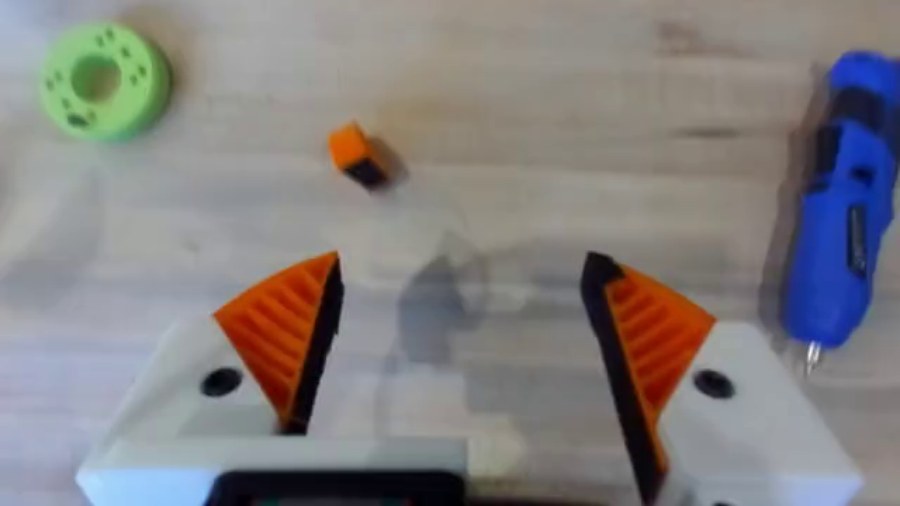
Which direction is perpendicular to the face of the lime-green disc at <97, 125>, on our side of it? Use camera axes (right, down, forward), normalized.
[-0.05, -0.06, -1.00]
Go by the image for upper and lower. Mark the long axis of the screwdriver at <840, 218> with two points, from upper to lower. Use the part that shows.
<869, 51> and <814, 374>
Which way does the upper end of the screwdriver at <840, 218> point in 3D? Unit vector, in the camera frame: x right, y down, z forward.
[0.23, -0.97, 0.07]
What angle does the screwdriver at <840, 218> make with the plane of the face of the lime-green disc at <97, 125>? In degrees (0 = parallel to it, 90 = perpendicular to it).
1 degree
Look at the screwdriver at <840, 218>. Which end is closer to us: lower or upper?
lower
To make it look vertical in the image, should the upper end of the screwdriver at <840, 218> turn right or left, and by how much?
turn it 10 degrees left
